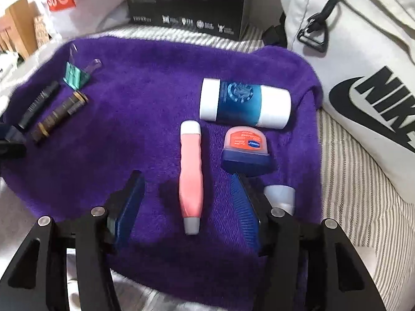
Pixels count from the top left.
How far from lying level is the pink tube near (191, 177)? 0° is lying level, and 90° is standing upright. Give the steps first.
Ends: upper (189, 120); lower (192, 234)
Axis, lower to upper (right, down, forward): x=-0.07, y=-0.90, z=0.43
Up: x=0.05, y=-0.47, z=-0.88
Result: 2 degrees.
